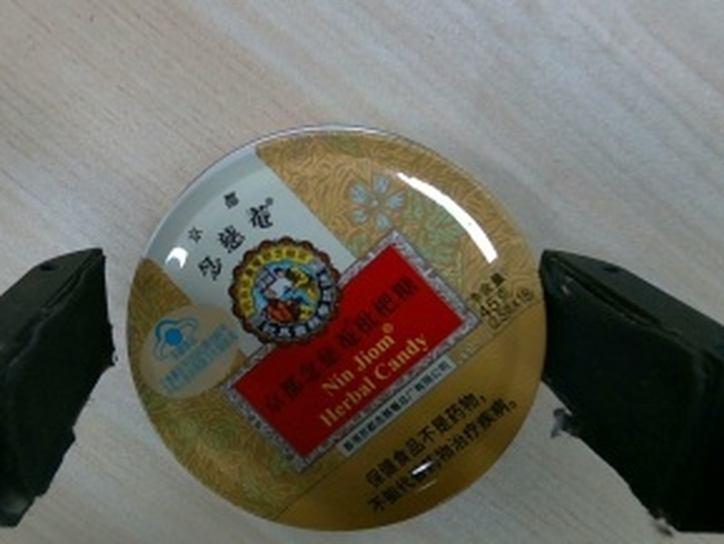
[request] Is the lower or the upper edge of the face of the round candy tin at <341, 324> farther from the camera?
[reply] the lower edge
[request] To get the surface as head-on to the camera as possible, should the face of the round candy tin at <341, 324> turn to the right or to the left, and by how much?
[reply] turn it 5 deg to the left
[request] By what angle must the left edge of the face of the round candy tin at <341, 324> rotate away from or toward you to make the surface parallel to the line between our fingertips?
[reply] turn it 3 deg toward me
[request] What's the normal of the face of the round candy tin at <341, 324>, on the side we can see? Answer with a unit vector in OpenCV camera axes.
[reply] (0.12, 0.19, -0.97)
